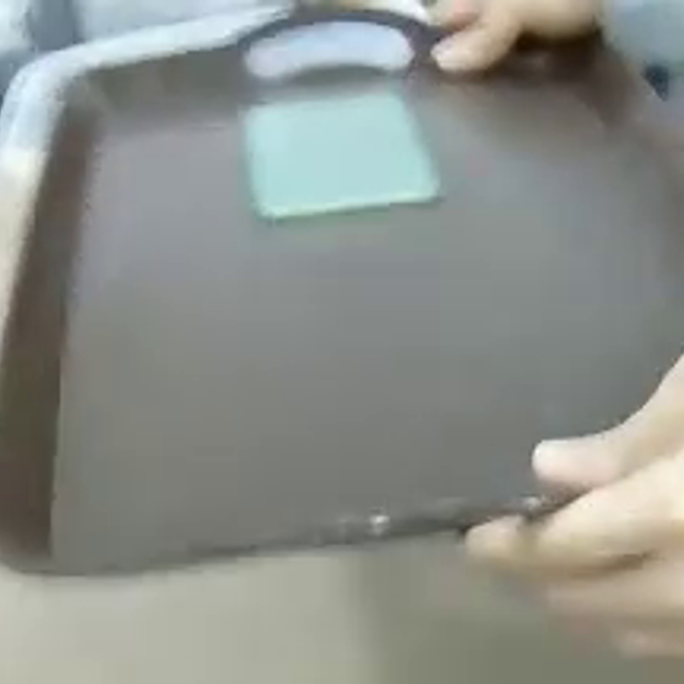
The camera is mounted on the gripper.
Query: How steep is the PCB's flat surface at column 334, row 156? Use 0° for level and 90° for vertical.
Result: 3 deg
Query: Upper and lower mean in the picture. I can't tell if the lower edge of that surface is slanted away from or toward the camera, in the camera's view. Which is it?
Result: toward
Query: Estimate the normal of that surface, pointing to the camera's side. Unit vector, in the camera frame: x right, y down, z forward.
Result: [-0.07, -0.79, -0.61]
